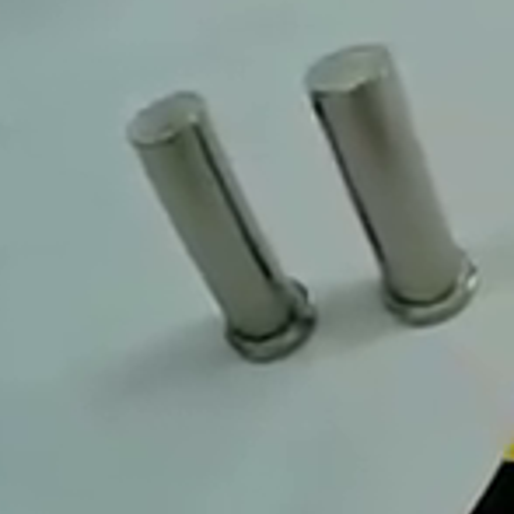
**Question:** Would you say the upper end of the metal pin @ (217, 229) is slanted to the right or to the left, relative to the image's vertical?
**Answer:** Left.

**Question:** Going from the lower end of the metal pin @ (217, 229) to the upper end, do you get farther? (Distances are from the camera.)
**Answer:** No.

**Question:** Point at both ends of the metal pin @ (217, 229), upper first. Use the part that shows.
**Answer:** (159, 101) and (286, 353)

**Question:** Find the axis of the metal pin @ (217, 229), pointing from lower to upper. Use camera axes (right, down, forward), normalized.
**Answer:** [-0.38, -0.73, -0.57]

